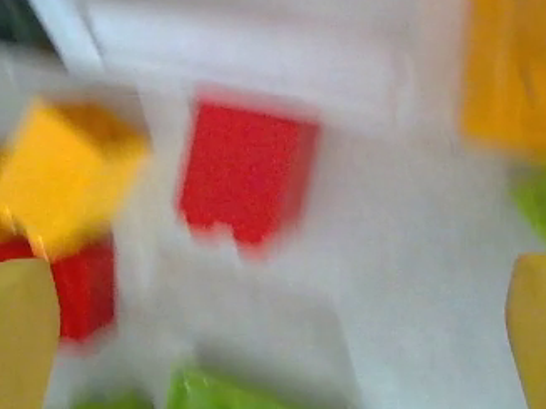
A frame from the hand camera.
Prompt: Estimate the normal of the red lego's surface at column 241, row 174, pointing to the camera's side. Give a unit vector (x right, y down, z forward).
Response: (-0.33, 0.18, -0.93)

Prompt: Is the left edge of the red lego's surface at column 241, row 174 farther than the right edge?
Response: Yes.

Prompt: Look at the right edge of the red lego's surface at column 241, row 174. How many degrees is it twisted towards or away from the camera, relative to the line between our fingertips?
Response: Towards the camera by 19 degrees.

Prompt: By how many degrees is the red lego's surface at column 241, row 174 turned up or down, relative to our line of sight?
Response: Down by 9 degrees.

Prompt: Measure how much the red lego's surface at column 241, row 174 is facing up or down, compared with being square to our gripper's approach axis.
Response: Up by 29 degrees.

